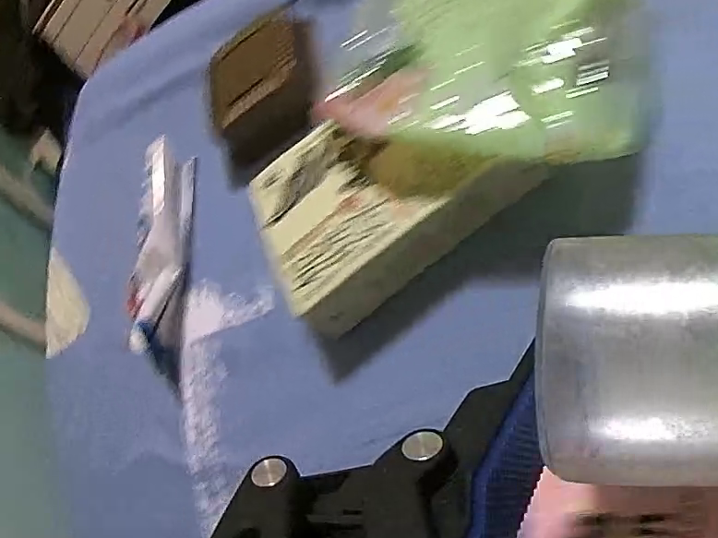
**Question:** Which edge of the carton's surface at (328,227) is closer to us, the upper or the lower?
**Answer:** The lower edge.

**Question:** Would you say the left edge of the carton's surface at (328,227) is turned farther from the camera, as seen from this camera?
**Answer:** Yes.

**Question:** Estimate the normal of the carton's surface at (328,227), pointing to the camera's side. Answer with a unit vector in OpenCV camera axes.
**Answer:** x=-0.50, y=-0.32, z=-0.81

